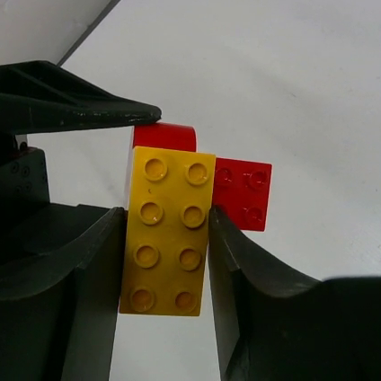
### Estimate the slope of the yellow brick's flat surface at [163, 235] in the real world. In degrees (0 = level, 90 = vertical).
36 deg

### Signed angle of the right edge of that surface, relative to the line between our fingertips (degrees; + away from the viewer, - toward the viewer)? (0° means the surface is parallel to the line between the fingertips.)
7

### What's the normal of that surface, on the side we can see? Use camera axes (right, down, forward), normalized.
[0.14, 0.04, -0.99]

